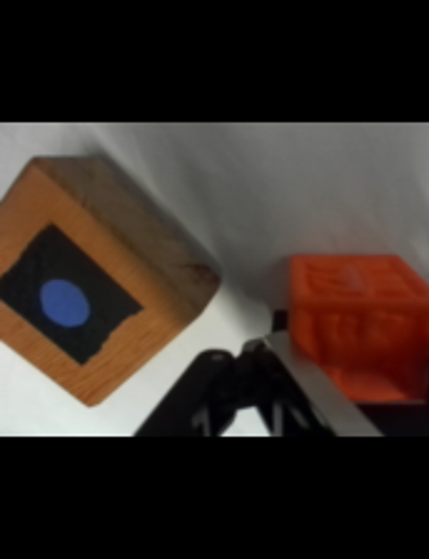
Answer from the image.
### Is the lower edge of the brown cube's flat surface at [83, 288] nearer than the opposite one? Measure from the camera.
no

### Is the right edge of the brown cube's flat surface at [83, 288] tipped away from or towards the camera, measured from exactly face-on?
towards

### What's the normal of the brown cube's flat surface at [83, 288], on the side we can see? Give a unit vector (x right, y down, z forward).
(-0.30, 0.33, -0.89)

